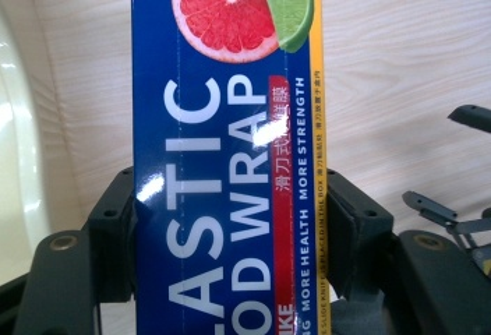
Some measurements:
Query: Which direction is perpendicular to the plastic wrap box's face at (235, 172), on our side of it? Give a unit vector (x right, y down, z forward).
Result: x=0.18, y=-0.03, z=-0.98
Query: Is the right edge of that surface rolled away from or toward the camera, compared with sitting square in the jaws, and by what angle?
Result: 1 degree away
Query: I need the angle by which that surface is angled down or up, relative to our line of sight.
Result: 1 degree up
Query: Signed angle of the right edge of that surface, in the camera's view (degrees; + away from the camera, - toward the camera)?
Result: 9
